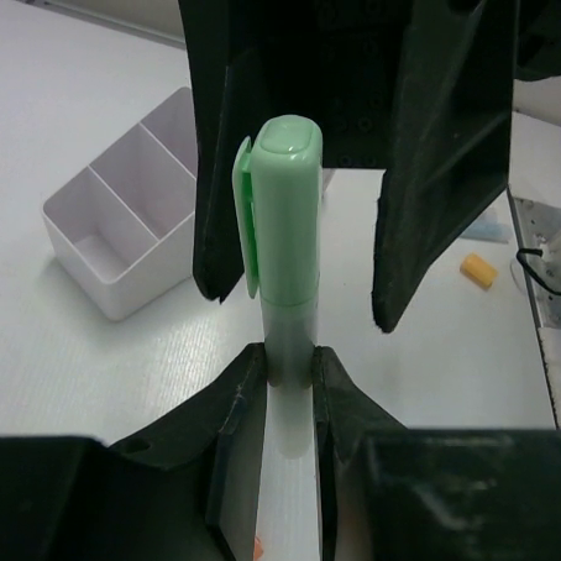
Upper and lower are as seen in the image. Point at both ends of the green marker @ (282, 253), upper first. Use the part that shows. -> (272, 115) and (291, 385)
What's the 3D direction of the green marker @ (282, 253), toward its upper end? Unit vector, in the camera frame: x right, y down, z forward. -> [-0.06, -0.76, -0.65]
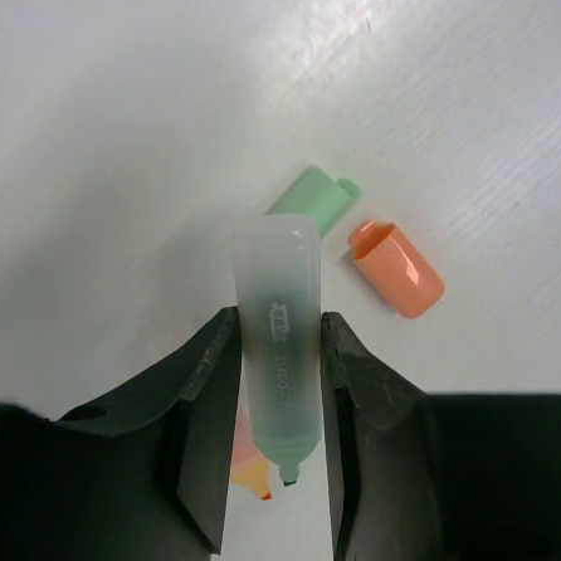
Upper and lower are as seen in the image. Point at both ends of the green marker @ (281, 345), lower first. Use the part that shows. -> (290, 484) and (273, 215)
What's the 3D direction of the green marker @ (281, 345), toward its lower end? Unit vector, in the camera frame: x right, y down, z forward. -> [0.05, 0.92, 0.40]
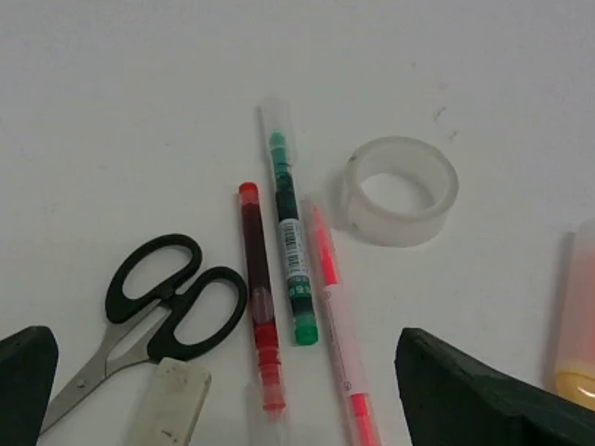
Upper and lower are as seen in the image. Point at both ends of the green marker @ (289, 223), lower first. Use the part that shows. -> (307, 345) and (271, 96)
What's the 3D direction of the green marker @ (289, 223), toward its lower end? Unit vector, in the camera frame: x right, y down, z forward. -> [0.12, 0.77, -0.62]
